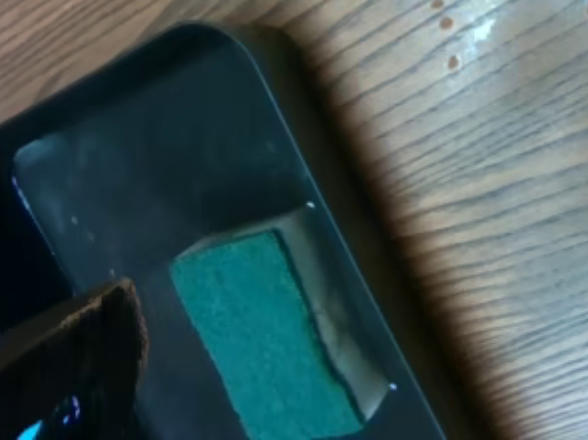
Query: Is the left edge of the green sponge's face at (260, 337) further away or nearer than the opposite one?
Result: Further away
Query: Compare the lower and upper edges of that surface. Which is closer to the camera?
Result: Upper
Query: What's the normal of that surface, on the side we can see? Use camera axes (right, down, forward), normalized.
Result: x=-0.45, y=0.39, z=-0.80
